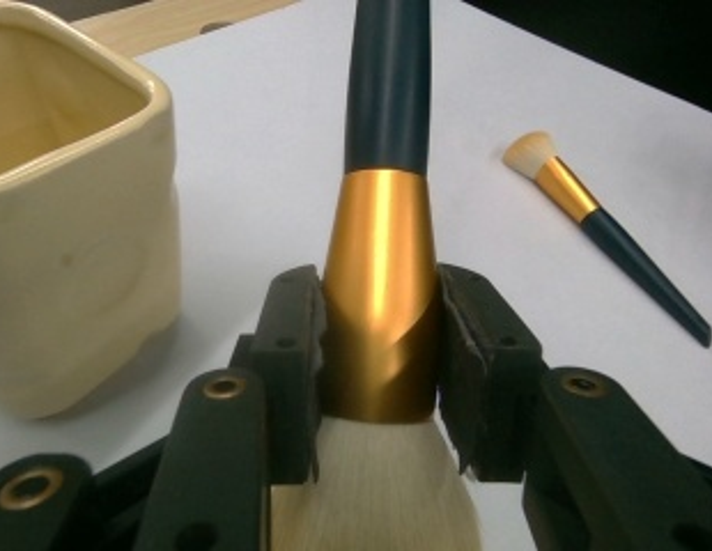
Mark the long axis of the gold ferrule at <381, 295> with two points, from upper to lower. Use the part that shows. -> <382, 170> and <380, 422>
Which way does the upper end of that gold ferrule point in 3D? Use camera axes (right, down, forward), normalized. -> (0.01, -1.00, 0.02)
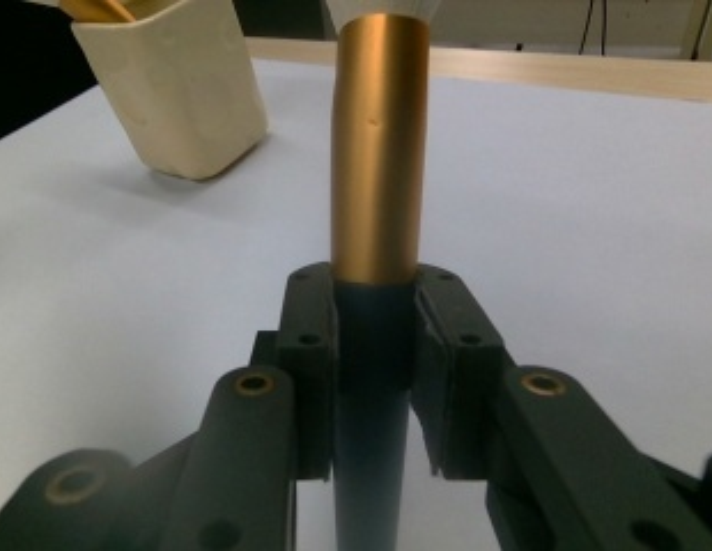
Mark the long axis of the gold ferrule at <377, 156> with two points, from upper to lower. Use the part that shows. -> <383, 14> and <372, 283>
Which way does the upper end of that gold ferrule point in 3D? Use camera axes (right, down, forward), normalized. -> (0.03, -0.98, -0.21)
